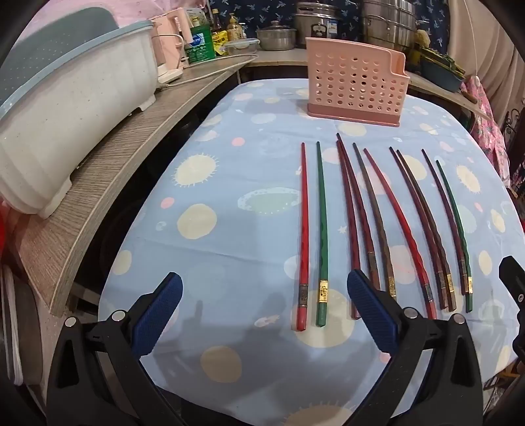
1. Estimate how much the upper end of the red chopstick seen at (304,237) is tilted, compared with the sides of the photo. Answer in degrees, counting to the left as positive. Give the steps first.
Ends: upper (302,142); lower (300,331)
Result: 0
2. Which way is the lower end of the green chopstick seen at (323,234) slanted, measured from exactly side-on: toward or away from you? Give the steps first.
Ends: lower (321,326); upper (317,141)
Axis, upper to lower (right, down, forward): [-0.15, 0.80, -0.58]
Result: Toward.
